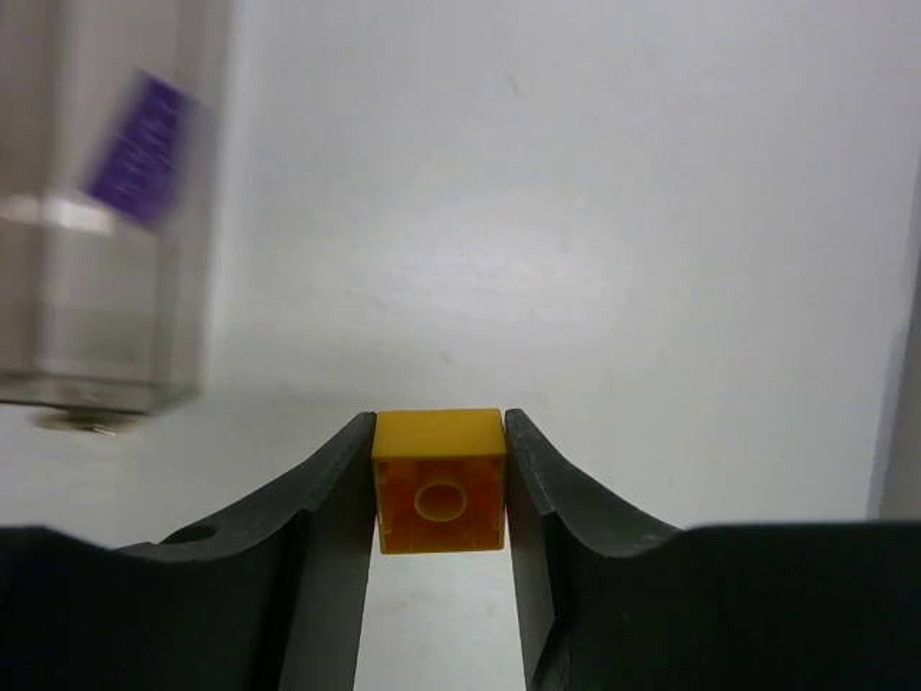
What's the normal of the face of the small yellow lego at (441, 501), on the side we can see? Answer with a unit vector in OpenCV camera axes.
(0.04, 0.37, -0.93)
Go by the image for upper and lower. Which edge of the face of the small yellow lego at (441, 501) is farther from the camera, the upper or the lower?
lower
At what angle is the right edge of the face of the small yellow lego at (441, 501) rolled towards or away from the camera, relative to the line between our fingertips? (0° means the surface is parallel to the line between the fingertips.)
away by 3 deg
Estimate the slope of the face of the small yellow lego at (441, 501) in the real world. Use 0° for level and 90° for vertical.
19 deg
